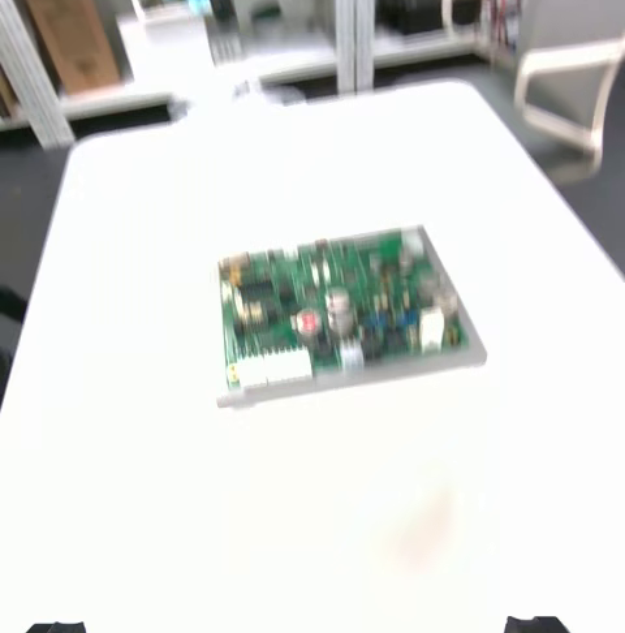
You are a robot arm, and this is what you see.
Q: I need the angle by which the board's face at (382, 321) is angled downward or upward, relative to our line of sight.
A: 46° upward.
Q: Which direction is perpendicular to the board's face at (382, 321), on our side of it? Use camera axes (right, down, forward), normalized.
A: x=-0.05, y=-0.73, z=-0.68
